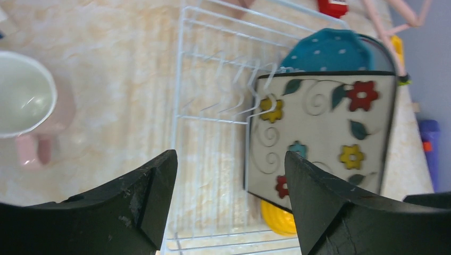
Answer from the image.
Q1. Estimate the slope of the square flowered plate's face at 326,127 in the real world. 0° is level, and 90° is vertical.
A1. 69°

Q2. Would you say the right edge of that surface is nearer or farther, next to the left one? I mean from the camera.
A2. nearer

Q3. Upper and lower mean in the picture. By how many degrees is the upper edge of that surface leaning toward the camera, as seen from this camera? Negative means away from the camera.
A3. -4

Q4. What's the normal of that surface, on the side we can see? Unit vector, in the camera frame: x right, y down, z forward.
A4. (-0.74, -0.07, -0.67)

